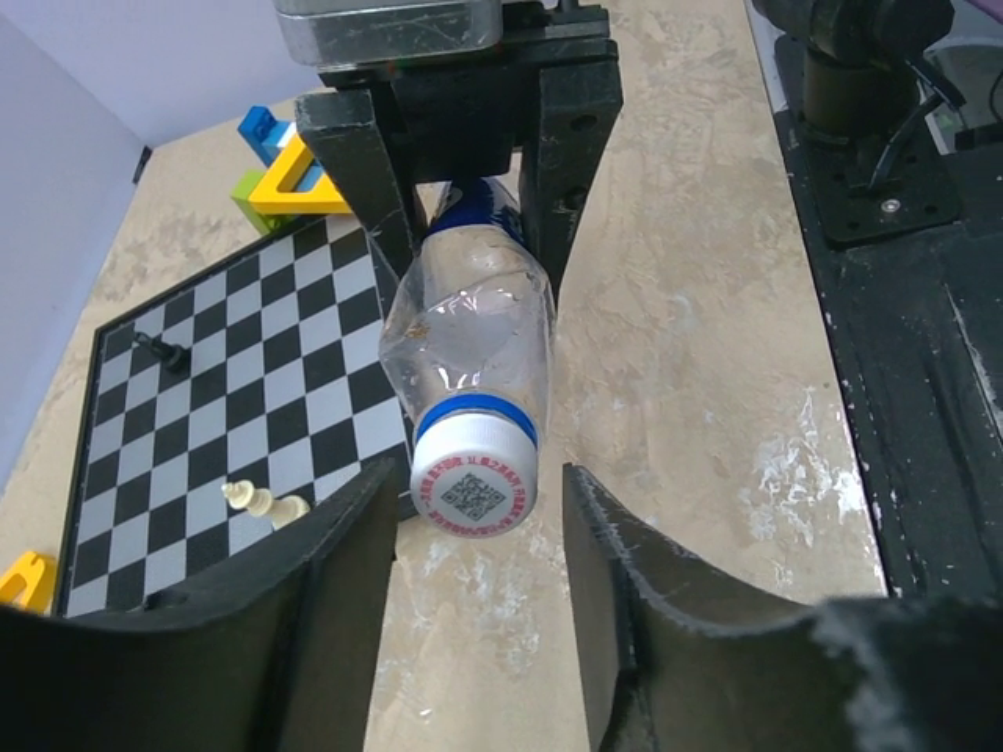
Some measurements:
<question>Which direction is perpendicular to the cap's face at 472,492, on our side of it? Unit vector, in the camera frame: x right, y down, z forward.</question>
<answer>(-0.04, 0.51, -0.86)</answer>
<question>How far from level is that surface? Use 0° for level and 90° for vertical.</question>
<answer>62°.</answer>
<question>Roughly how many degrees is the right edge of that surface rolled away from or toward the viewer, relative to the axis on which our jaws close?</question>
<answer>2° toward the viewer.</answer>
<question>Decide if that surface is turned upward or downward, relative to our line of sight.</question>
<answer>Downward.</answer>
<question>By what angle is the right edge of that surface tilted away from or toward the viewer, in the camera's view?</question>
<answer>6° toward the viewer.</answer>
